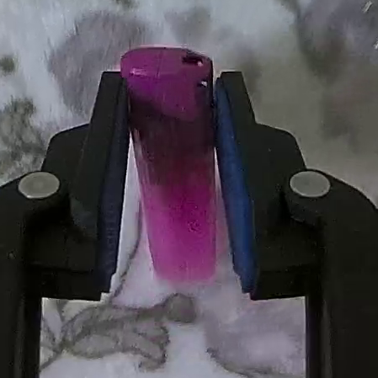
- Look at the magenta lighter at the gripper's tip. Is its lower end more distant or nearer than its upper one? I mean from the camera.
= More distant.
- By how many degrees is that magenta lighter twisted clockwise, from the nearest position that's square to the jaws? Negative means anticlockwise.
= -5
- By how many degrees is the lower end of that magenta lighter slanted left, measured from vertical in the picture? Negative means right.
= -5
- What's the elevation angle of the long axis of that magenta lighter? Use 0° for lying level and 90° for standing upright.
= 31 degrees.
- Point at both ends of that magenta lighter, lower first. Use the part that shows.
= column 186, row 285 and column 166, row 45
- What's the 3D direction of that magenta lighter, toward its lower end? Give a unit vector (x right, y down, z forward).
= (0.06, 0.78, 0.62)
